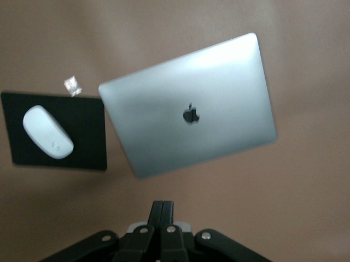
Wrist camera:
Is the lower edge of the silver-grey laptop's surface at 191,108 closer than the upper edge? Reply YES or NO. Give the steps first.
Normal (right, down, forward): (-0.03, 0.29, -0.96)
Result: NO
